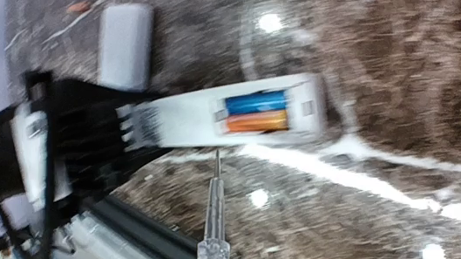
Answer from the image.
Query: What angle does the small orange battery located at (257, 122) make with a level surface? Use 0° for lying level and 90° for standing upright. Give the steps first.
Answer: Ends: left (226, 124); right (288, 119)
Axis, right to left (right, down, forward): (-0.81, 0.06, 0.58)
Up: (-0.58, 0.17, -0.80)
Result: 1°
